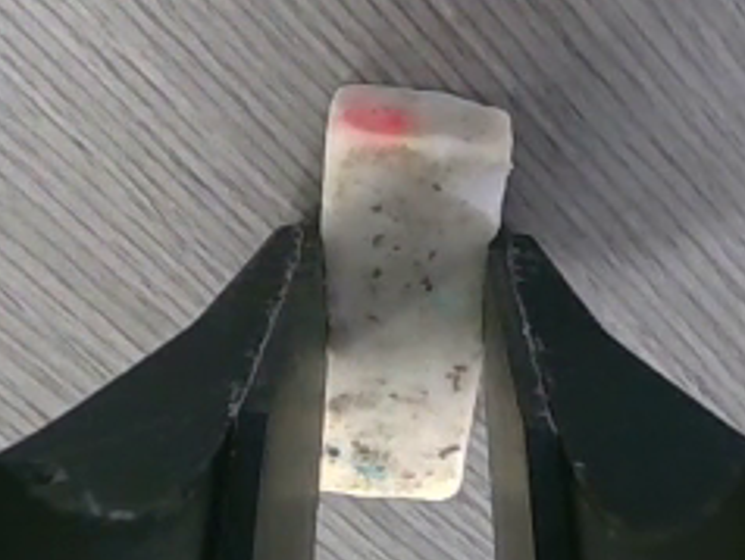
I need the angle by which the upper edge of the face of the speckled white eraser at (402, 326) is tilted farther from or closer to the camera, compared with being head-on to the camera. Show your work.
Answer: Normal (right, down, forward): [-0.02, 0.58, -0.82]
Result: 37° closer to the camera
